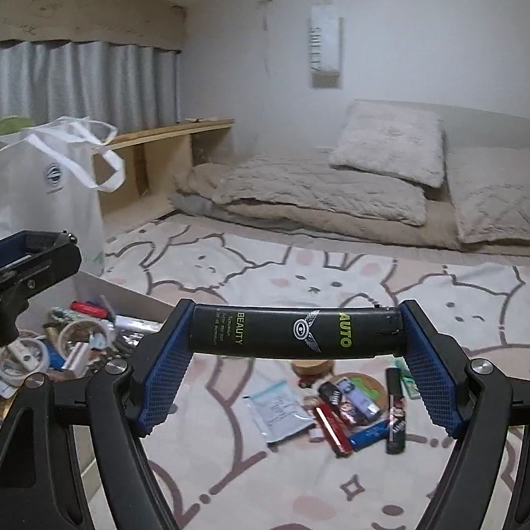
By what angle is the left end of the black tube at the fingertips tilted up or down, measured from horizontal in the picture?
2° up
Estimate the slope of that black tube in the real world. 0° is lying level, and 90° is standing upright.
3°
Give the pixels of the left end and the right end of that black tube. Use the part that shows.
(x=190, y=327) and (x=404, y=335)
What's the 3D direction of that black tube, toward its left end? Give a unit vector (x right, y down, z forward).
(-0.99, -0.04, 0.10)
